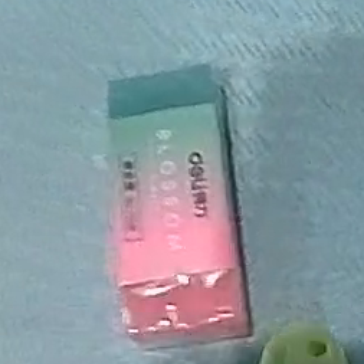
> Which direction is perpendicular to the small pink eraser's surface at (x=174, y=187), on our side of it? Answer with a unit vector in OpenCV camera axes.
(-0.23, -0.42, -0.88)
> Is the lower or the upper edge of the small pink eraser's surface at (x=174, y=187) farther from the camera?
Upper.
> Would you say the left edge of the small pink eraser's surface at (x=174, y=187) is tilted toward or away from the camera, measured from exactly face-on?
Away.
